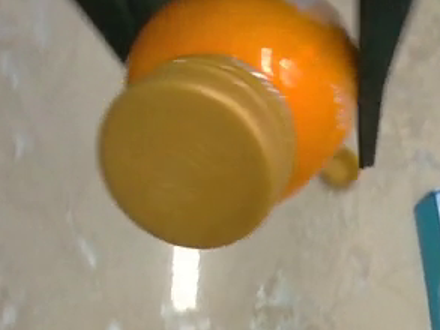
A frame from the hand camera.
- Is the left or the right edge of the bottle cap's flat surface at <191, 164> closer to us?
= right
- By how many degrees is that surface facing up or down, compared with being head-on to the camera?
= 18° down
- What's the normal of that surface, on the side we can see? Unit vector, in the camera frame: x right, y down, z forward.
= (-0.23, 0.30, -0.93)
